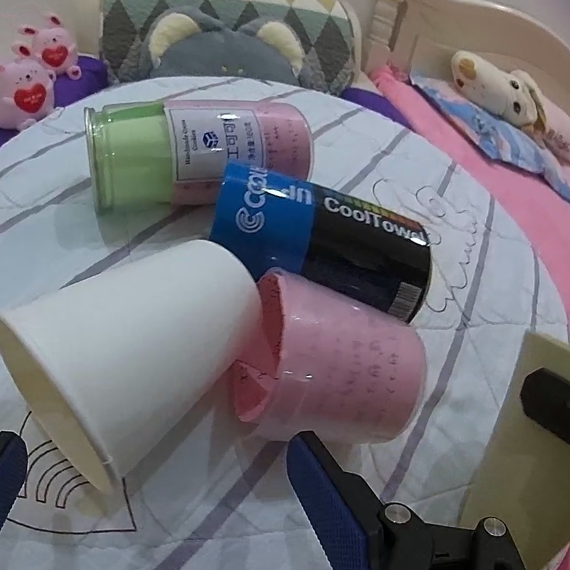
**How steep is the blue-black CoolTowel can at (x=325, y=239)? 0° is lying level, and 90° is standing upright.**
4 degrees

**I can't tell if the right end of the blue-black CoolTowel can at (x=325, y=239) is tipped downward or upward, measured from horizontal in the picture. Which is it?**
downward

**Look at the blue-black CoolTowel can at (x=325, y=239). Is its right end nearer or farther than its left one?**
farther

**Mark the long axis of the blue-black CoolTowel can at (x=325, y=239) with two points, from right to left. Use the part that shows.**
(x=431, y=283) and (x=215, y=203)

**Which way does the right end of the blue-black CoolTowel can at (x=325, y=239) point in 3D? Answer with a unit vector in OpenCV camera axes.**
[0.93, 0.29, 0.20]

